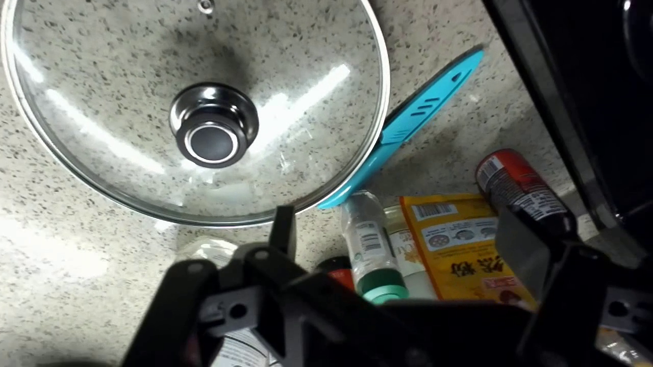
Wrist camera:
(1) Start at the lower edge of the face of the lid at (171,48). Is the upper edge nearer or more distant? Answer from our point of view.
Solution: nearer
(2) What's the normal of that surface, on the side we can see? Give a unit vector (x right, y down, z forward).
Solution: (0.14, 0.66, -0.74)
